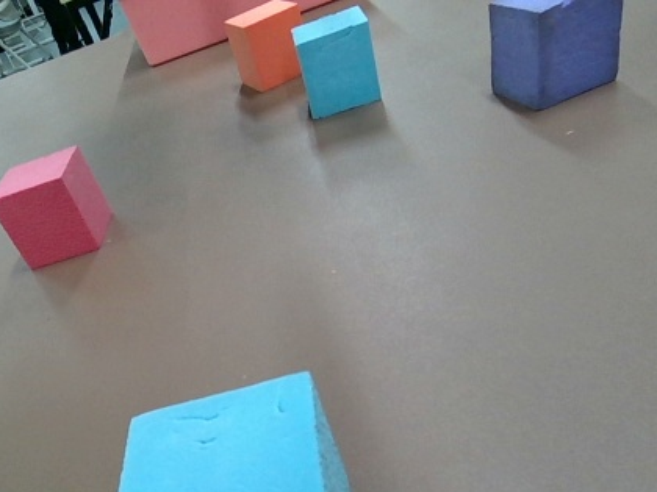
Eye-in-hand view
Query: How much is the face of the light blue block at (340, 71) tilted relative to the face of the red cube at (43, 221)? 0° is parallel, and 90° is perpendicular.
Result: 2°
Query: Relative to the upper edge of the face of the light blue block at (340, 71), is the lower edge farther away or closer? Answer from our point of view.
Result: farther away
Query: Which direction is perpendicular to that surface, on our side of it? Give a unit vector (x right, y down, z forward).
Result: (0.10, 0.52, -0.85)
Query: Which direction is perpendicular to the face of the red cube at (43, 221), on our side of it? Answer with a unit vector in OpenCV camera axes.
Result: (0.09, 0.49, -0.87)
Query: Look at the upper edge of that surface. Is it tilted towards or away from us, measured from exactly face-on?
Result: towards
